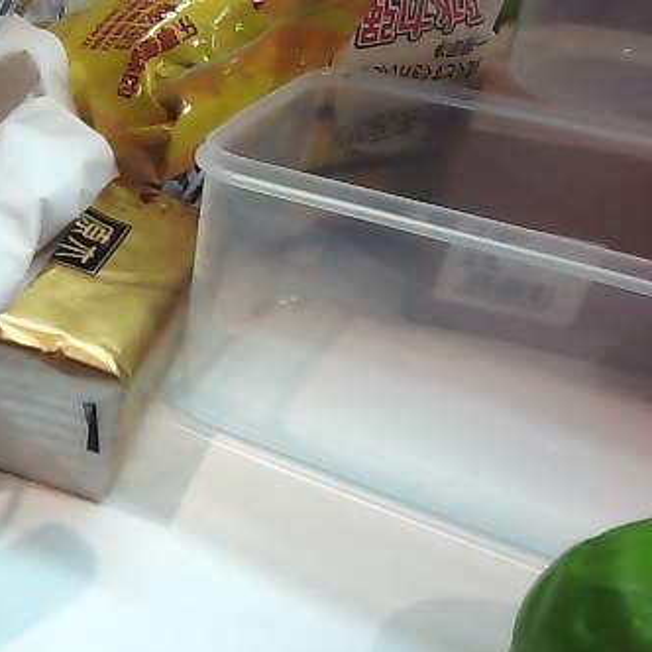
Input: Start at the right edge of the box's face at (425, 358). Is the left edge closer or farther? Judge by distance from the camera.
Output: Farther.
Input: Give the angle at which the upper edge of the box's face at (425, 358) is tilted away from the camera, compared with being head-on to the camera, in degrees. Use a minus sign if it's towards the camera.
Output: -27
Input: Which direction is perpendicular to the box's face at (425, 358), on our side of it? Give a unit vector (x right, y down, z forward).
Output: (-0.31, 0.41, -0.86)
